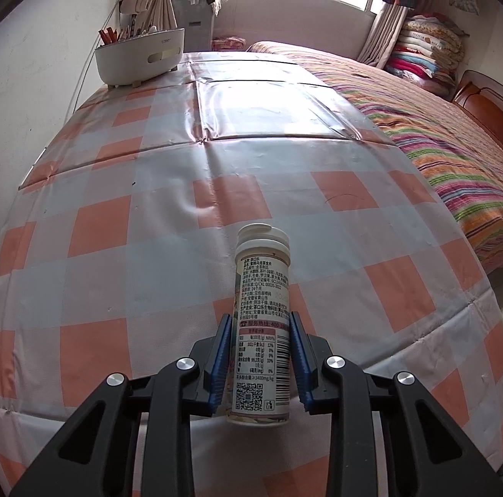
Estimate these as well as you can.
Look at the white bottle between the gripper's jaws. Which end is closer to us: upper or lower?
Lower.
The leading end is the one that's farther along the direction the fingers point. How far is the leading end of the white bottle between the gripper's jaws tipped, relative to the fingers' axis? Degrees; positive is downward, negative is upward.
-45
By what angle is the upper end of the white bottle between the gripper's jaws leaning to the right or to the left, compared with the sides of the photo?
1 degree right.
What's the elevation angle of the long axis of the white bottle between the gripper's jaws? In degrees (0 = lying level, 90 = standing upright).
1 degree.
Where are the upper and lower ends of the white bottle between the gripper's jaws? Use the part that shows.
column 263, row 223 and column 260, row 426
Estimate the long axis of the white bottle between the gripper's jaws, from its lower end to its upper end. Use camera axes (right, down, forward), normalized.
[0.04, -0.84, 0.54]
